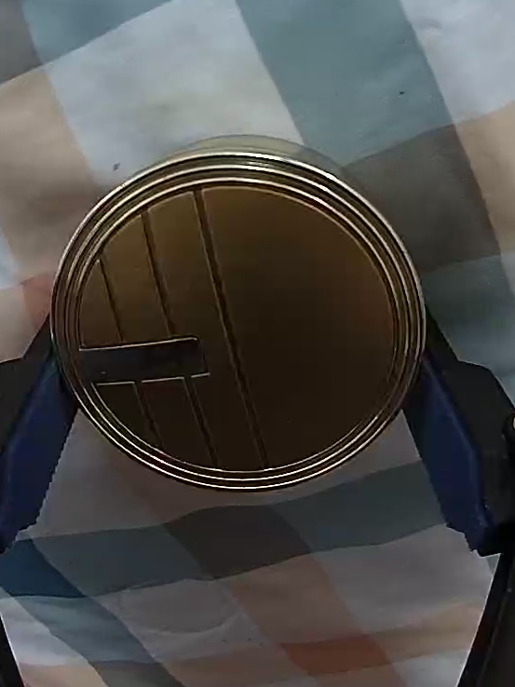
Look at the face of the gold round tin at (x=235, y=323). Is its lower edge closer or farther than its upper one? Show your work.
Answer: Normal (right, down, forward): x=-0.05, y=0.42, z=-0.91
Result: Farther
